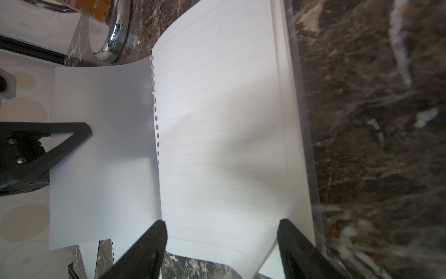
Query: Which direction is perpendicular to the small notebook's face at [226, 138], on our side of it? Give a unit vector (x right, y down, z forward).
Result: (-0.56, 0.04, -0.83)
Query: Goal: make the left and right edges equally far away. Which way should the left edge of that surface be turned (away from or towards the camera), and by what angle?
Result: Turn it 33 degrees towards the camera.
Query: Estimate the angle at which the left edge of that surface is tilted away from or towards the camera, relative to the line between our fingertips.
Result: 34 degrees away from the camera.
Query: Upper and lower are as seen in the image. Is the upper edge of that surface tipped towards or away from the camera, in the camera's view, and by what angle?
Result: 2 degrees towards the camera.
